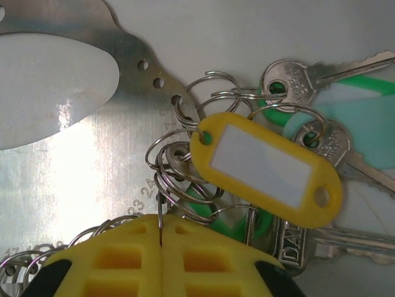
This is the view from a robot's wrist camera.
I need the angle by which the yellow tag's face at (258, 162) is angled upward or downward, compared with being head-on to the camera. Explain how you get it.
Normal (right, down, forward): x=0.10, y=-0.12, z=-0.99
Result: 5° up
